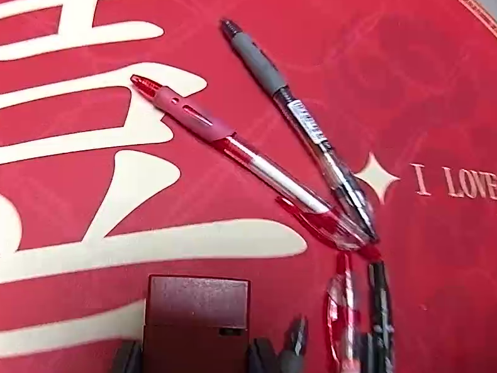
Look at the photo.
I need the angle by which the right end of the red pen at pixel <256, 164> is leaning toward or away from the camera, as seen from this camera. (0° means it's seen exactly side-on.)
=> 0°
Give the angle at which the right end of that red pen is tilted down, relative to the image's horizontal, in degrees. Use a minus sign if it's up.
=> 38
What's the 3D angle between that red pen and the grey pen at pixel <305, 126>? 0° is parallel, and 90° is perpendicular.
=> 22°
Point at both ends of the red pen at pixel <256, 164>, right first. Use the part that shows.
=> <373, 264> and <132, 74>
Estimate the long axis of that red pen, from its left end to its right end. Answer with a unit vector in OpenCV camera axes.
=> x=0.78, y=0.62, z=0.02
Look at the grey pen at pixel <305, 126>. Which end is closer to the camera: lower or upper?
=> the lower end
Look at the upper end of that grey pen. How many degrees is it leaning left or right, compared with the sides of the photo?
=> 35° left
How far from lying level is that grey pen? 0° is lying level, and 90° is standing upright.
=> 1°
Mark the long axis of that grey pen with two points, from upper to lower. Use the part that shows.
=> <221, 19> and <377, 241>
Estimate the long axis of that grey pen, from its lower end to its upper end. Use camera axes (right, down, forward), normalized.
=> x=-0.53, y=-0.83, z=0.16
